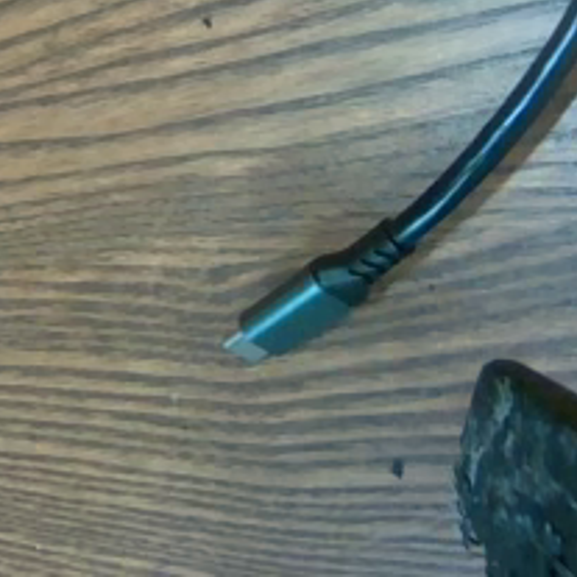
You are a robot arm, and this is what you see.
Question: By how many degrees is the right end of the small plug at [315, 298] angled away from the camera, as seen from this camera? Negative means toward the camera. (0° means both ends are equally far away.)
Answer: -30

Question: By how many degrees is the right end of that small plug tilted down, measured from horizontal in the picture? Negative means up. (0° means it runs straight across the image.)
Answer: -34

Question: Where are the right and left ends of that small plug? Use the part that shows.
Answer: [401, 240] and [230, 356]

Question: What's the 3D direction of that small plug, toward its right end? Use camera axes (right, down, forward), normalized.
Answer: x=0.70, y=-0.51, z=-0.51

